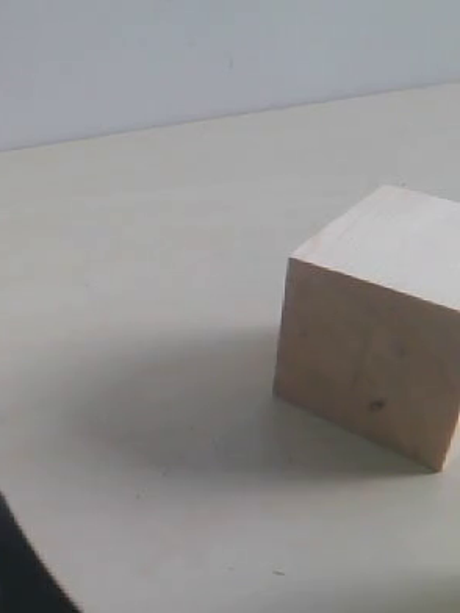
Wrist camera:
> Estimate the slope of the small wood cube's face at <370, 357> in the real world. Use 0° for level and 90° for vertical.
90 degrees
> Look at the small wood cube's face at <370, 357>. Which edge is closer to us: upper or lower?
the upper edge
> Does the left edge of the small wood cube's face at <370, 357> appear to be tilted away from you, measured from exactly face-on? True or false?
true
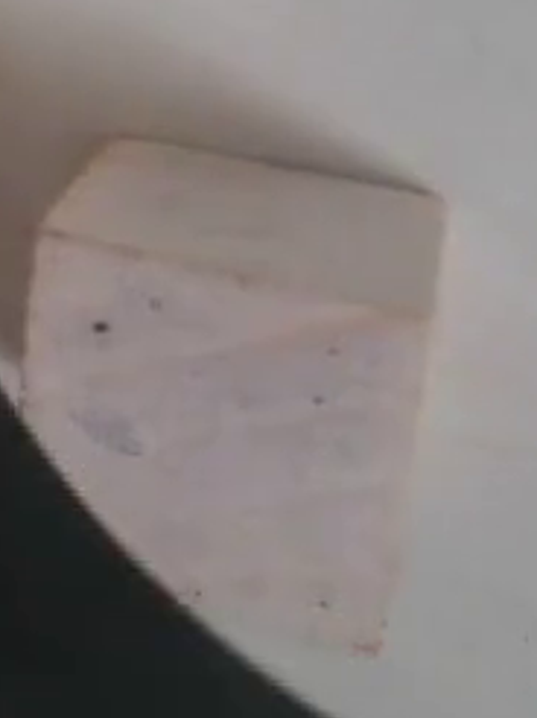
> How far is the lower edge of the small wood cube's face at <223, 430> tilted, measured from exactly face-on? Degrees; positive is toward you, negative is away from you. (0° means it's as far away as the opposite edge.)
-24
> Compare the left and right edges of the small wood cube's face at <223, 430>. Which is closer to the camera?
the right edge
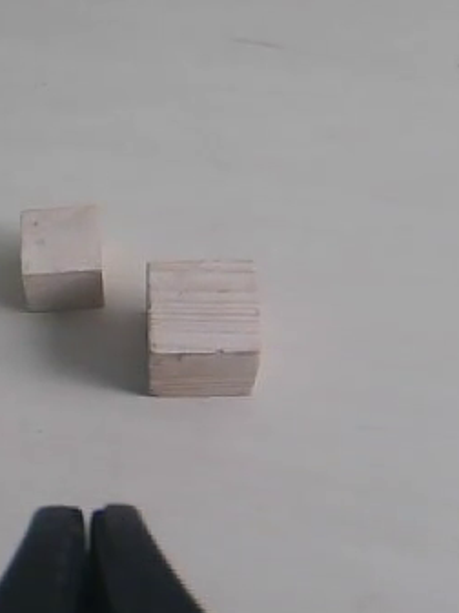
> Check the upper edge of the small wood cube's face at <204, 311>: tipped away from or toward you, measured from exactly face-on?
away from me
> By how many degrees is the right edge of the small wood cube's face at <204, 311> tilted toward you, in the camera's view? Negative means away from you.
-3
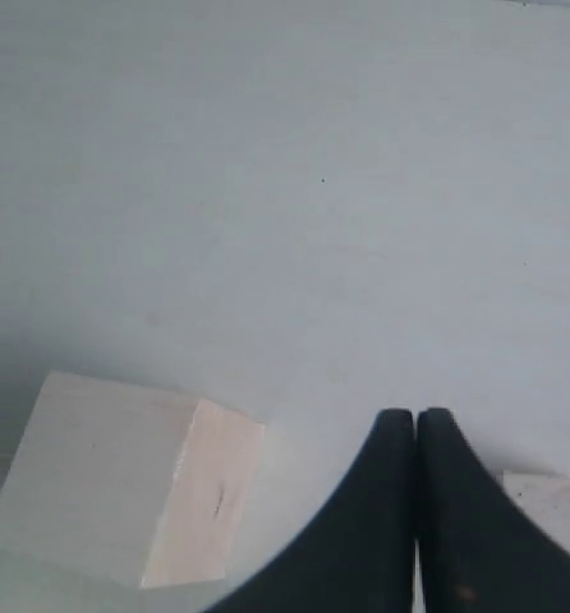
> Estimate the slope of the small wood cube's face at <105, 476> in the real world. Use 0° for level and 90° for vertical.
0 degrees
